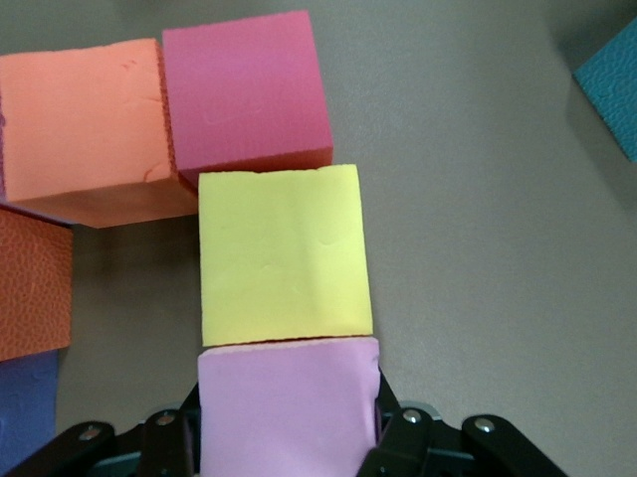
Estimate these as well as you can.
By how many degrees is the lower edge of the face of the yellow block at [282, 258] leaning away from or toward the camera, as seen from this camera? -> toward by 4 degrees
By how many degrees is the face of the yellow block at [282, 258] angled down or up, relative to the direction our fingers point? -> up by 14 degrees
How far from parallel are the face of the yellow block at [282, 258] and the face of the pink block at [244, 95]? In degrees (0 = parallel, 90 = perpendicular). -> 2 degrees
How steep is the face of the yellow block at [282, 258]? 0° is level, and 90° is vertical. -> 1 degree
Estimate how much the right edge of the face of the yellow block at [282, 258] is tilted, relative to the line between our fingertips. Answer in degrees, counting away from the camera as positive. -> 1
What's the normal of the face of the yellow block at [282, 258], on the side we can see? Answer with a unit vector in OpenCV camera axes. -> x=0.01, y=-0.13, z=-0.99
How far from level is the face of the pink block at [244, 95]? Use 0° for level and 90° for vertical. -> 1 degree
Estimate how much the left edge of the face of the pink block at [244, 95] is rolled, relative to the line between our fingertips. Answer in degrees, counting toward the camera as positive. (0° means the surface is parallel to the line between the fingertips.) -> -1
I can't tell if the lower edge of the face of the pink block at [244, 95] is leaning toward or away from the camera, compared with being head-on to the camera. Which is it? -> toward
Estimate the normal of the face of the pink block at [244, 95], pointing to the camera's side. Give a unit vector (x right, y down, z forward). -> x=-0.01, y=-0.14, z=-0.99
